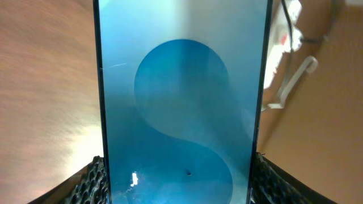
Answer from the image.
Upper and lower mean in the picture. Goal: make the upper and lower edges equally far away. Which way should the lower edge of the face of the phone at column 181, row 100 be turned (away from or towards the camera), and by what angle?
Turn it towards the camera by 9 degrees.
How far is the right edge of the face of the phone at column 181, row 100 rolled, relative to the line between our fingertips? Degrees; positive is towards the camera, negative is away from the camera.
-3
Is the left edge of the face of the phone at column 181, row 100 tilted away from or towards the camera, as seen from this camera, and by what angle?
Towards by 3 degrees.
